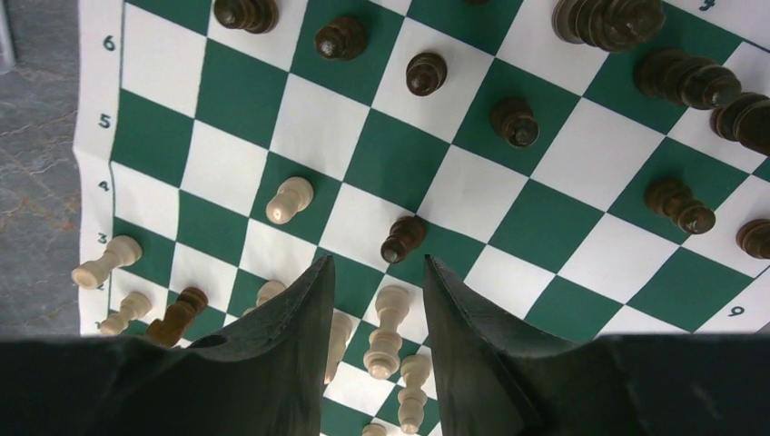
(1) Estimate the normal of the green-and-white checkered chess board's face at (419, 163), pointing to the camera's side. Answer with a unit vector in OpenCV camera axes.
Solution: (-0.15, 0.45, -0.88)
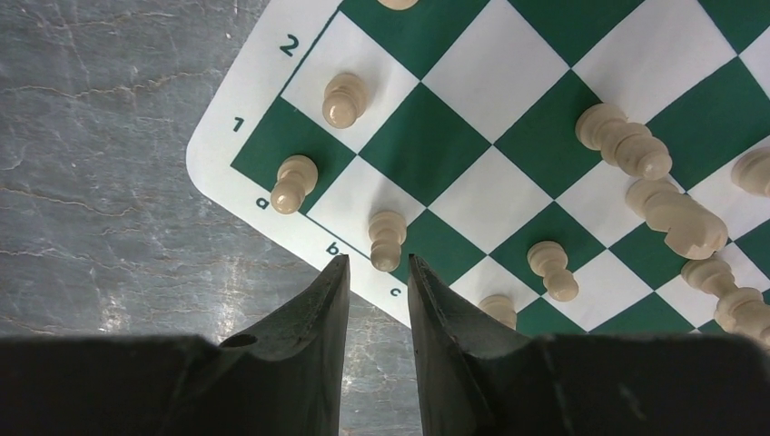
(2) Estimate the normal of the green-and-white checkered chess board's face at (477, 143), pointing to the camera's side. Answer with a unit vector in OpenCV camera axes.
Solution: (-0.04, 0.51, -0.86)
